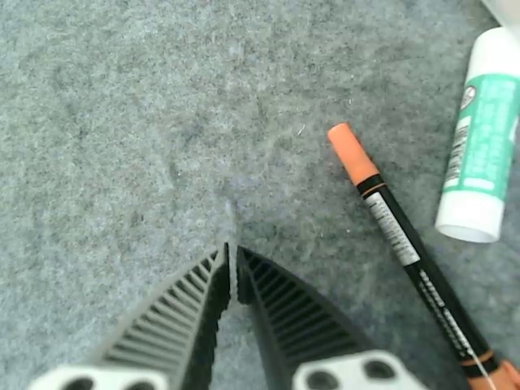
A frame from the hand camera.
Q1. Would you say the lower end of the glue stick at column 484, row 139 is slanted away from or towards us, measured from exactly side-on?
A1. towards

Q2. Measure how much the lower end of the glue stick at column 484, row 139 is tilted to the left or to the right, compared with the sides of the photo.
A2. left by 10 degrees

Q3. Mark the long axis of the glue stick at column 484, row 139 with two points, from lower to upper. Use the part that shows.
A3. column 466, row 240 and column 503, row 28

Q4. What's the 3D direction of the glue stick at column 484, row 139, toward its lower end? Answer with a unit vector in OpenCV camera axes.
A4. [-0.27, 0.95, -0.16]

